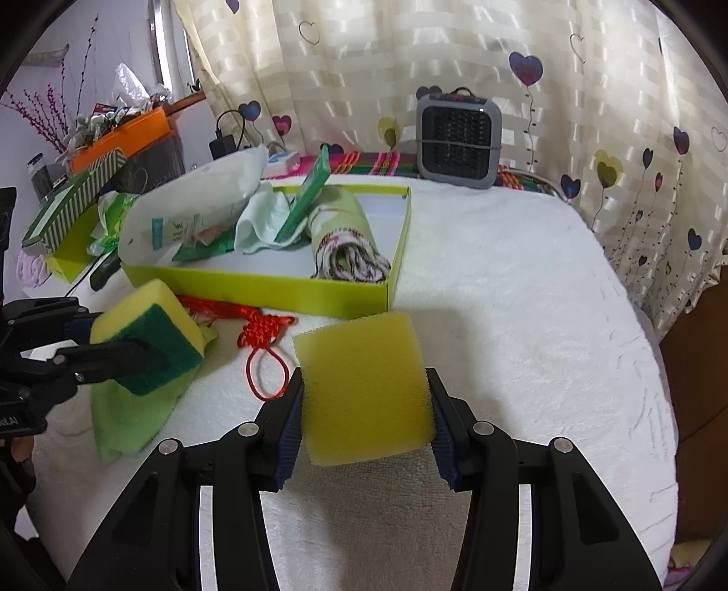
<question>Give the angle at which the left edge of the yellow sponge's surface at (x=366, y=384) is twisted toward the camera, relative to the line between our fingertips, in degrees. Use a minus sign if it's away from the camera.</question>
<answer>-8</answer>
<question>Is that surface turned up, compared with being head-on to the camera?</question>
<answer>yes</answer>
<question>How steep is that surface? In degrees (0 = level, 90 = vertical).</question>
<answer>8 deg</answer>
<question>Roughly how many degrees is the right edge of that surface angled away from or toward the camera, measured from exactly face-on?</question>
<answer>toward the camera by 7 deg</answer>
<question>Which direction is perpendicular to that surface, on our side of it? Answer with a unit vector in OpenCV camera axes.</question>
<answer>[-0.12, -0.60, -0.79]</answer>
